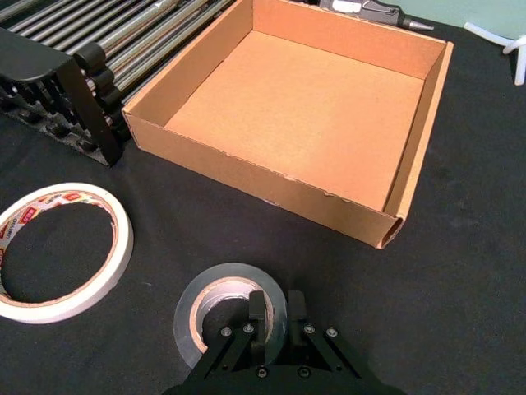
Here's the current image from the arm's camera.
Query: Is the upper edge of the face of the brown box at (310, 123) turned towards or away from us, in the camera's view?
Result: away from us
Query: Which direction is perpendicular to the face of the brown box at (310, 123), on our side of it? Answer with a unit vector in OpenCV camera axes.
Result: (0.01, -0.56, -0.83)
